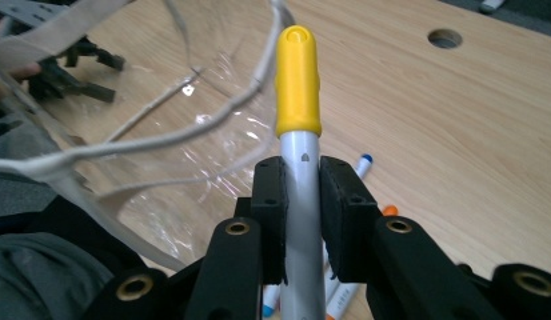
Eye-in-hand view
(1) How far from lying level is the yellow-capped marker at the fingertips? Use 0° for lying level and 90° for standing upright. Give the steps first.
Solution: Ends: upper <296, 25>; lower <299, 135>
Axis, lower to upper (right, down, forward): x=0.00, y=-0.97, z=0.25
Up: x=-0.10, y=-0.53, z=-0.84
Result: 17°
